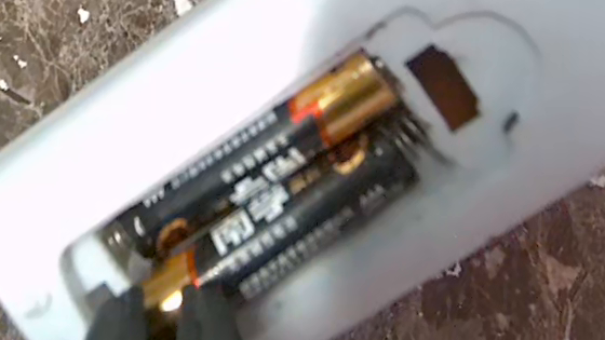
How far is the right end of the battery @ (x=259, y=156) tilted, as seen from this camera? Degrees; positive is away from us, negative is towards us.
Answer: -13
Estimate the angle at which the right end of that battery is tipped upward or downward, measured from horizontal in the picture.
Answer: 33 deg up
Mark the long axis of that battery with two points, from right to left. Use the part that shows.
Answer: (x=385, y=72) and (x=131, y=240)
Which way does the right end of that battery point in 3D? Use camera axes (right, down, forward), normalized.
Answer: x=0.84, y=-0.51, z=-0.19
